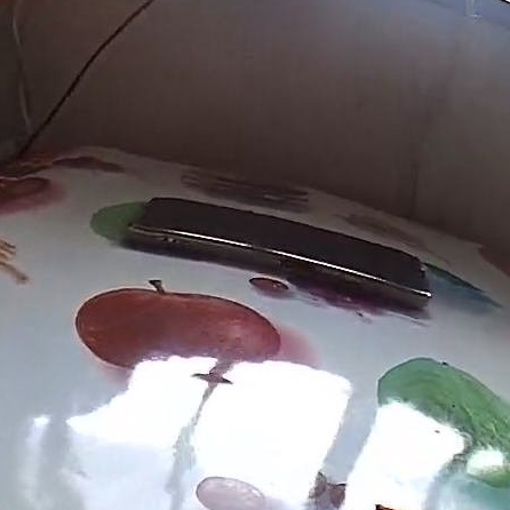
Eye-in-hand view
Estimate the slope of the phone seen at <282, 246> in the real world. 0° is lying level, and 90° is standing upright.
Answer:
1 degree.
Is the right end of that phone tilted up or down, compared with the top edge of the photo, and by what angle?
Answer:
14 degrees down.
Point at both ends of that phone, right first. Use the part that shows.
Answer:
<432, 290> and <129, 217>
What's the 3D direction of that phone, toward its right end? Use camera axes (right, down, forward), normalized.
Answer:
[0.97, 0.25, -0.02]
